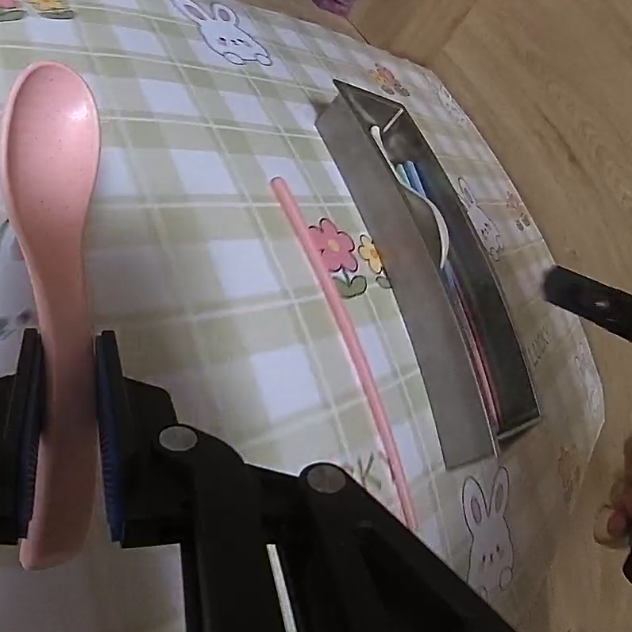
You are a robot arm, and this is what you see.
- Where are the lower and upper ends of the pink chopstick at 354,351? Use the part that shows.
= 412,529 and 274,178
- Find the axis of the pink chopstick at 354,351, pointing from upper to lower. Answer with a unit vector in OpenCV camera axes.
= (0.41, 0.90, -0.15)
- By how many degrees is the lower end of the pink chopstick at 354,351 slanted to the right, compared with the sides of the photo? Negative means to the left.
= 22
